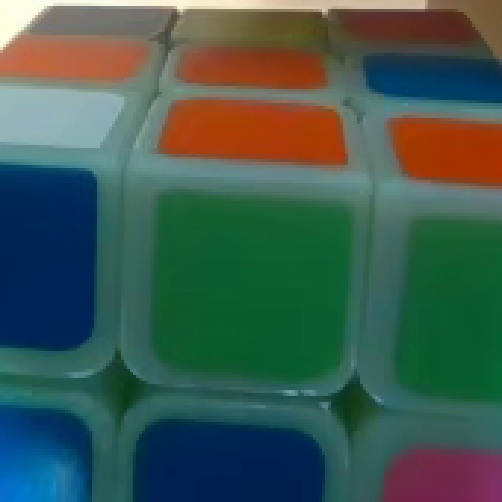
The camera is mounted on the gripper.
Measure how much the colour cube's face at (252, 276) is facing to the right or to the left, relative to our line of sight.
0°
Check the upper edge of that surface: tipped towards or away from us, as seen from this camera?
towards
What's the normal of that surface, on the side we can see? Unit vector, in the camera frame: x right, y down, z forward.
x=0.01, y=0.42, z=-0.91
